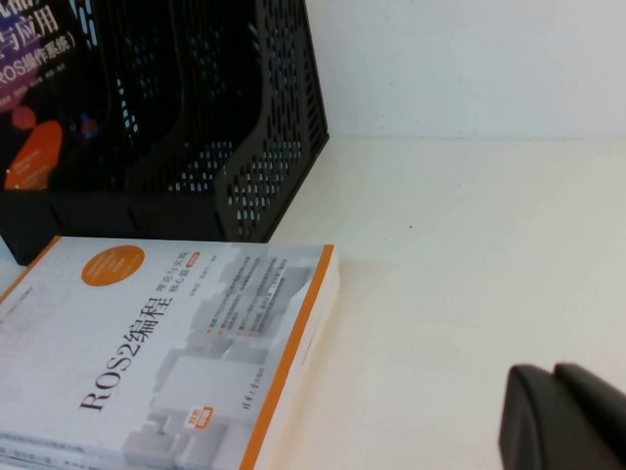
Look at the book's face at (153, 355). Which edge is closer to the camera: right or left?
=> Right
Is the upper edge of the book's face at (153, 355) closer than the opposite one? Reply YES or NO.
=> NO
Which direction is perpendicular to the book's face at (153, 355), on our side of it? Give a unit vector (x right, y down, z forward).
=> (-0.17, -0.77, -0.61)
